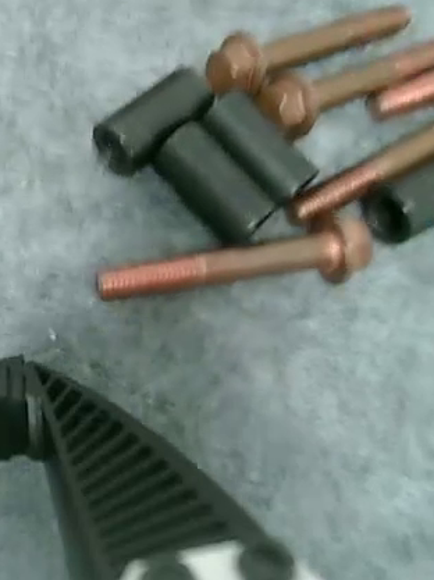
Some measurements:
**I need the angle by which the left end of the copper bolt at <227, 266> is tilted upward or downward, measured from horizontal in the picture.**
down by 8°

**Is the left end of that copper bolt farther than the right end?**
nope

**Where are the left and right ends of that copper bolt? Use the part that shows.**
<97, 284> and <372, 246>

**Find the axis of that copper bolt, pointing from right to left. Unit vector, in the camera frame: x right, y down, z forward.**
(-0.94, 0.14, -0.30)

